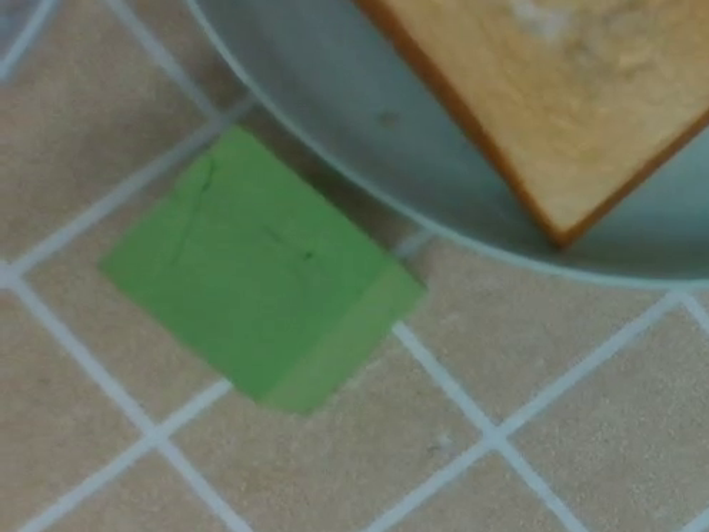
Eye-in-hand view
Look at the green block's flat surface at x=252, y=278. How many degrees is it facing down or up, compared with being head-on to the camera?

Up by 9°.

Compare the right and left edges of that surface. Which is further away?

The left edge.

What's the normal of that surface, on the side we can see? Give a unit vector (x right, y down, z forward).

x=-0.20, y=-0.17, z=-0.96

